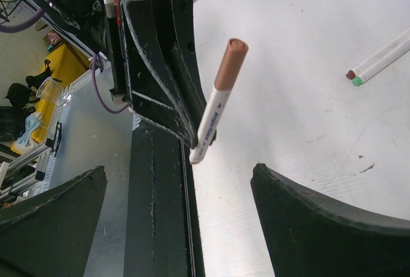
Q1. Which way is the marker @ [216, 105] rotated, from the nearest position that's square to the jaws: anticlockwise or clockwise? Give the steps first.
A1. Ends: upper [239, 39]; lower [195, 165]
Axis, lower to upper (right, down, forward): [0.24, -0.66, -0.72]
Fingers: [-0.06, -0.77, 0.64]
Result: clockwise

